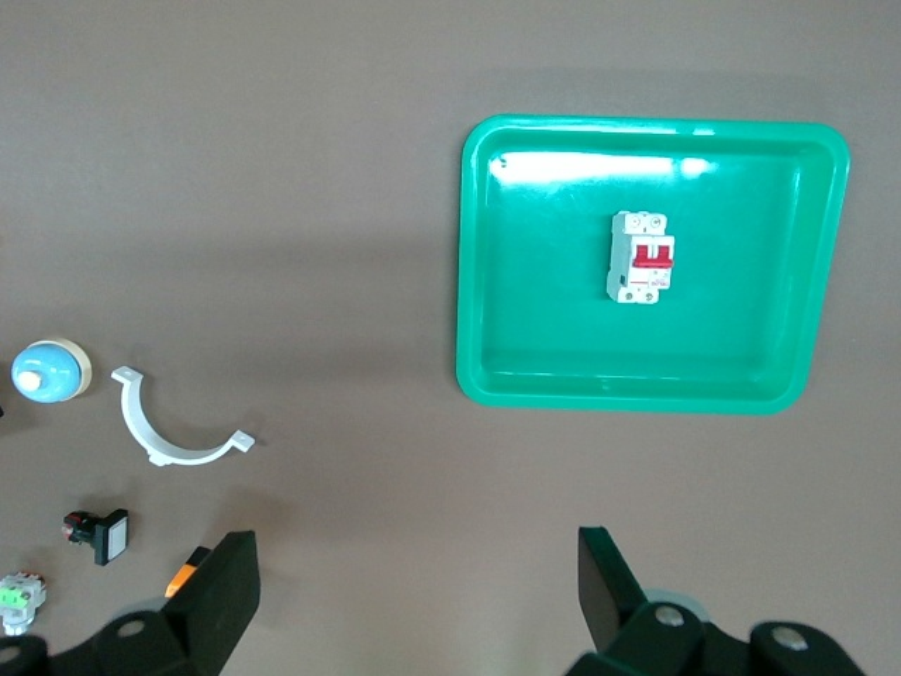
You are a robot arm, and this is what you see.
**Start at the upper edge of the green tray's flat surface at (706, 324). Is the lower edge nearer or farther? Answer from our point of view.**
Farther.

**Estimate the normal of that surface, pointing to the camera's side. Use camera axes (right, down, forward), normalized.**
x=-0.03, y=0.25, z=-0.97

